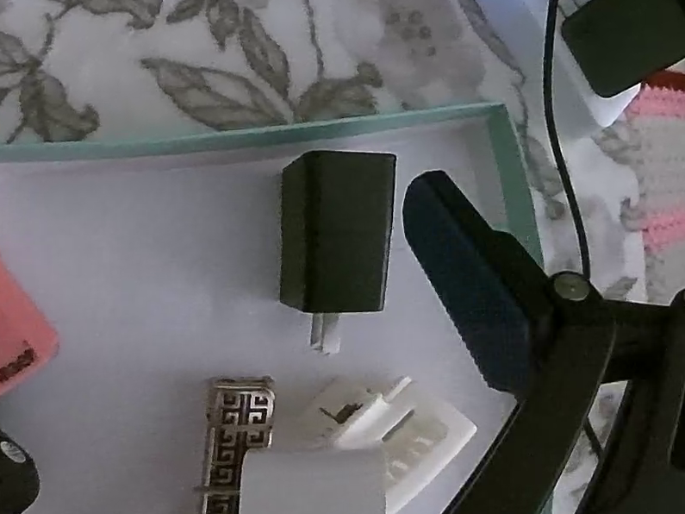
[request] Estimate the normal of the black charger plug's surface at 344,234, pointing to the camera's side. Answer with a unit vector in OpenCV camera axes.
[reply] [0.29, 0.08, -0.95]
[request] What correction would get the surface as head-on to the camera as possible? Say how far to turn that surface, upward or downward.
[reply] turn it up by 2 degrees
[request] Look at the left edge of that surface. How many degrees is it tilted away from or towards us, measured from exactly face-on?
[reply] towards by 17 degrees
